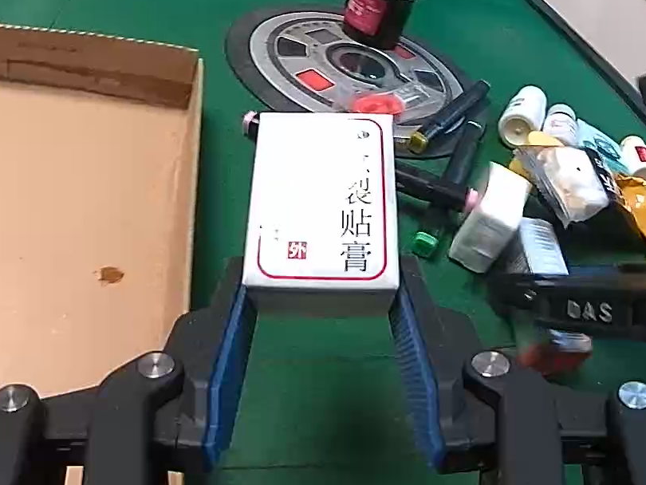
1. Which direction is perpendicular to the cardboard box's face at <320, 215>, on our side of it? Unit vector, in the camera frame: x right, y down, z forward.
(-0.01, -0.35, -0.94)
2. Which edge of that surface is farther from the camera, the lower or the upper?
the upper edge
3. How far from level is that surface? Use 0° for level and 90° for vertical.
28°
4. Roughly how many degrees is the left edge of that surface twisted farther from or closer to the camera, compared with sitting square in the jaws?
farther from the camera by 2°
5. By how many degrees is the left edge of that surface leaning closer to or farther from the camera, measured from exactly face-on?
farther from the camera by 1°
